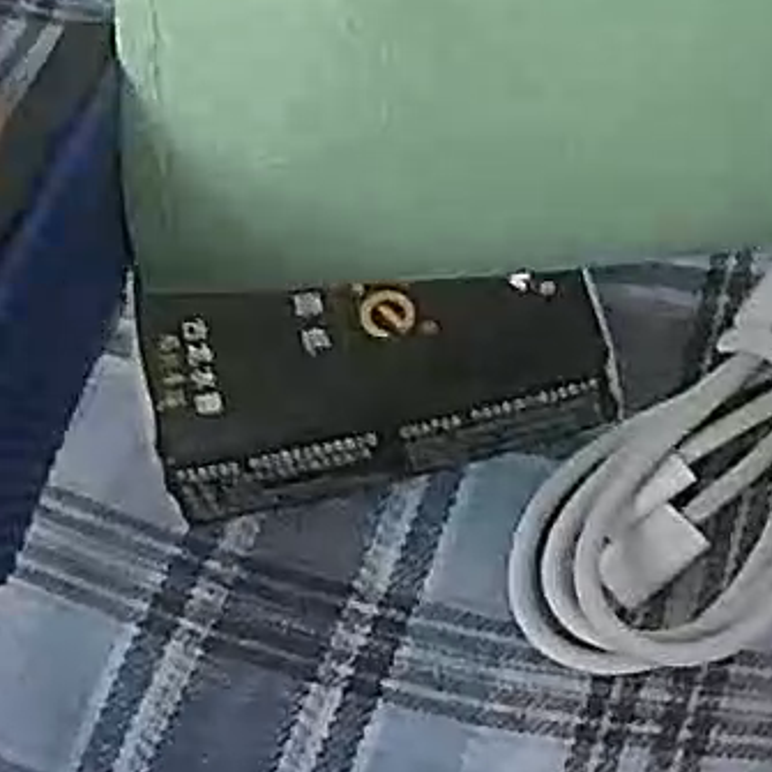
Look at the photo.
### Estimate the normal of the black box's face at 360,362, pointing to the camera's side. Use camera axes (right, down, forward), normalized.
(-0.11, -0.32, -0.94)

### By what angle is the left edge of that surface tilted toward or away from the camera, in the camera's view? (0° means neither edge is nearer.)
7 degrees away from the camera

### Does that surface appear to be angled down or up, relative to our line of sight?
up

